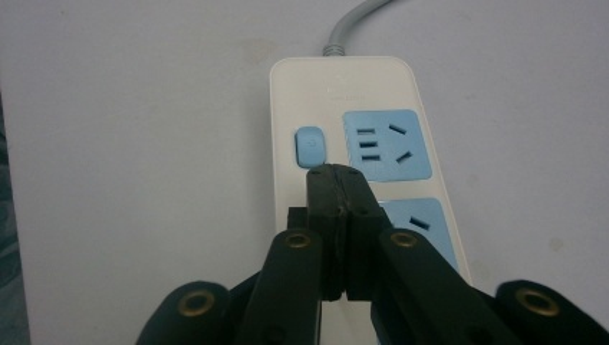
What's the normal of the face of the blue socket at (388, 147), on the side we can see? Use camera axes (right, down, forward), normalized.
x=0.05, y=-0.39, z=-0.92
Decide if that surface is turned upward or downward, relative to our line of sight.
Upward.
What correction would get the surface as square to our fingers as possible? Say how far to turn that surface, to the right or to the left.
Turn it 3 deg to the left.
